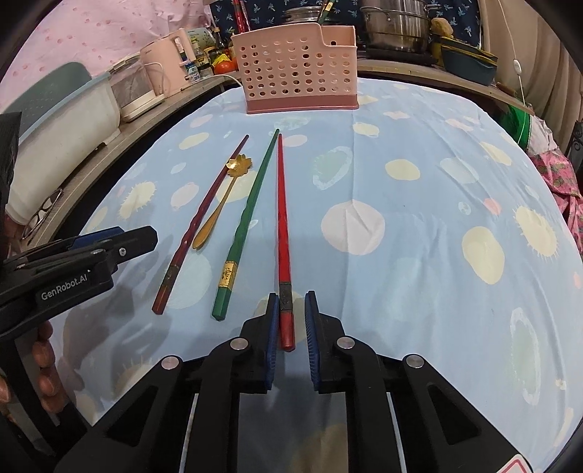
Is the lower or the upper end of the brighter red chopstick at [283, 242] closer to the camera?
Lower.

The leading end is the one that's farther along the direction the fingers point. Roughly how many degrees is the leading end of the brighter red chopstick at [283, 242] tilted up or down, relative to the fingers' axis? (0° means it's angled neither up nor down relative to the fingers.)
Up by 37 deg.

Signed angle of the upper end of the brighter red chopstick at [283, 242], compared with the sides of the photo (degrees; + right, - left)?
-2

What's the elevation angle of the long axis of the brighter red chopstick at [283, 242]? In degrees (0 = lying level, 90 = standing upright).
1 deg.

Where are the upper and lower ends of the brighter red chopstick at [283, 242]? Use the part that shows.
[279, 134] and [288, 351]

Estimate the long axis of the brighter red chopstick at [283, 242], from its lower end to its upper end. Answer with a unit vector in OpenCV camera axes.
(-0.05, -0.76, 0.64)

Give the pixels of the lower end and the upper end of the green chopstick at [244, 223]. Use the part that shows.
[216, 320] and [278, 129]

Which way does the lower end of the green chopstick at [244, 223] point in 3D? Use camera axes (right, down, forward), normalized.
(-0.11, 0.77, -0.63)

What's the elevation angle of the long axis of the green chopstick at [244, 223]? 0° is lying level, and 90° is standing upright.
1 deg.

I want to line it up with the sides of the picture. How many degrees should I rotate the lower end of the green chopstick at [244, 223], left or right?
Turn it right by 18 deg.

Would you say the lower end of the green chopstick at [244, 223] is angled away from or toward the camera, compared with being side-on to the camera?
Toward.

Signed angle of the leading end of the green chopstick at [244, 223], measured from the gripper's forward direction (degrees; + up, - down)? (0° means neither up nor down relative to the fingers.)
38

